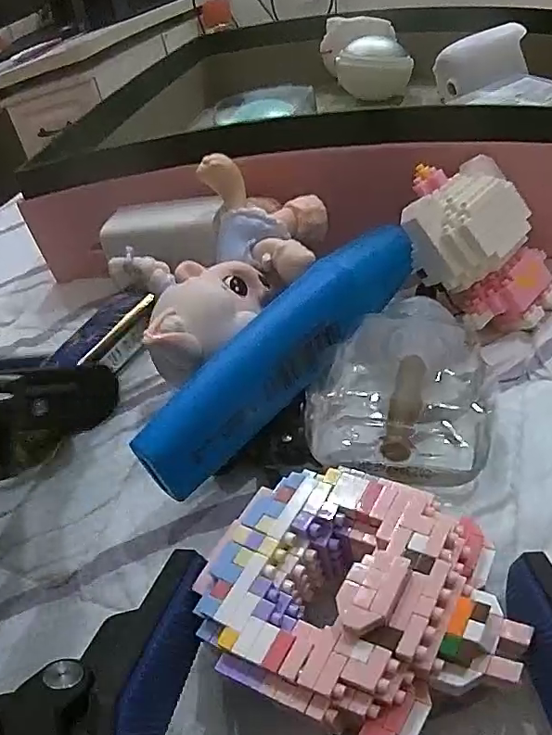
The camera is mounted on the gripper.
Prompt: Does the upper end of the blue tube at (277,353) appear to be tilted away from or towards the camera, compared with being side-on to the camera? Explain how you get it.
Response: Ends: upper (403,230); lower (156,481)
Axis, lower to upper (right, down, forward): (0.65, -0.66, 0.37)
Result: away

